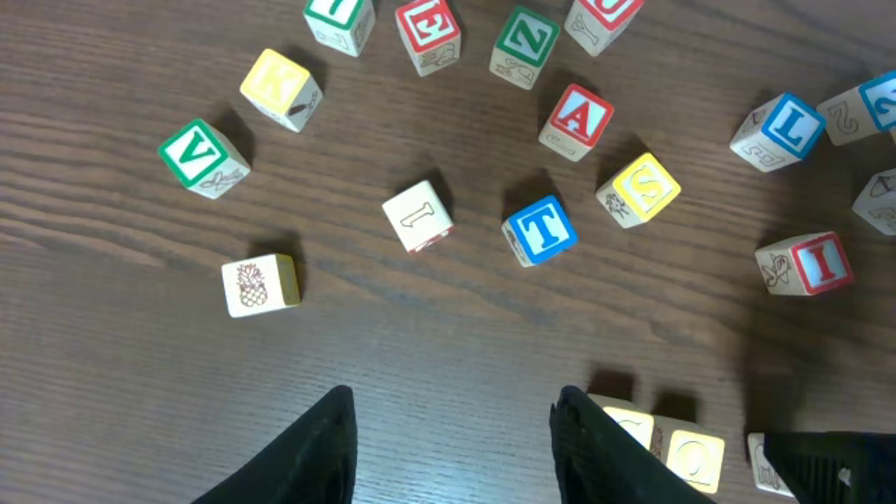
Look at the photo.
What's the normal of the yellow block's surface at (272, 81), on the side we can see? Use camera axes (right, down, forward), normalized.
x=-0.01, y=-0.05, z=-1.00
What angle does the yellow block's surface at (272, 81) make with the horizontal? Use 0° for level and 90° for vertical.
2°
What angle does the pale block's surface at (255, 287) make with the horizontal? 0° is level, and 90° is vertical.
1°
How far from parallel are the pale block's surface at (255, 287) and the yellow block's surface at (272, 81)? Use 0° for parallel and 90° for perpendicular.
2°
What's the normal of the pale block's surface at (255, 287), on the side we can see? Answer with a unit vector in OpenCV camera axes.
x=0.01, y=-0.07, z=-1.00
